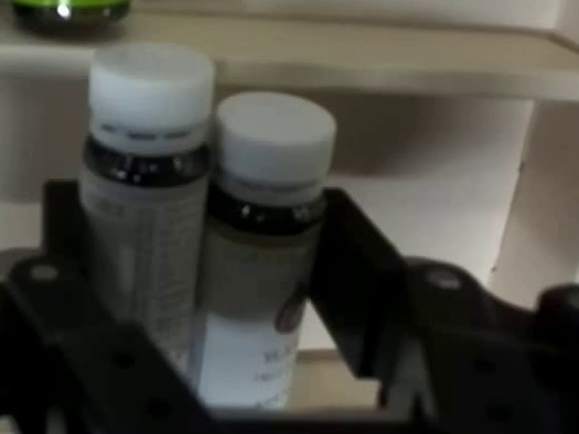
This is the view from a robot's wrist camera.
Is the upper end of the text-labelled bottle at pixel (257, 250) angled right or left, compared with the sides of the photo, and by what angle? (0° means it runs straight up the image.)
8 degrees right

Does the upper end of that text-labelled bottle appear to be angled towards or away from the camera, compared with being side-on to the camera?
towards the camera

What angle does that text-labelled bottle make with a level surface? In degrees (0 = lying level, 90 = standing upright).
2 degrees

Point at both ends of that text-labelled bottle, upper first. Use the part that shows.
(280, 94) and (234, 411)

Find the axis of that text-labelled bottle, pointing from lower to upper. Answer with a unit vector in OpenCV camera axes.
x=0.15, y=-0.90, z=-0.42

